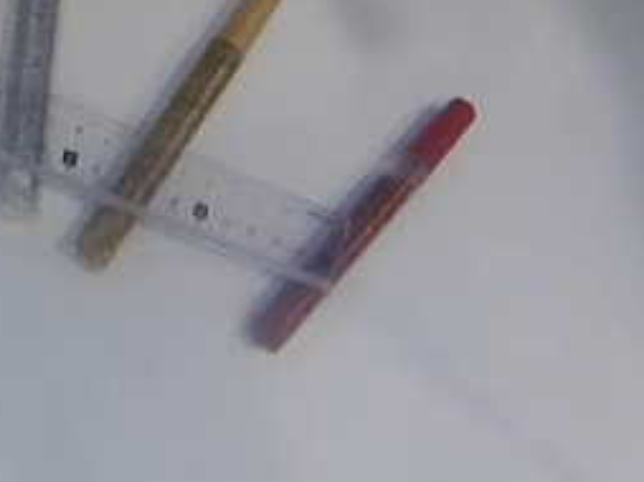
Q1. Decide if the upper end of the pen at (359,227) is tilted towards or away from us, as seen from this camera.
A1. away

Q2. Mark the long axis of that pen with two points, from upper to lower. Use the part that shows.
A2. (466,101) and (260,344)

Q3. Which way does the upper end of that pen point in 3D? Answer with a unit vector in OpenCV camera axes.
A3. (0.54, -0.65, 0.53)

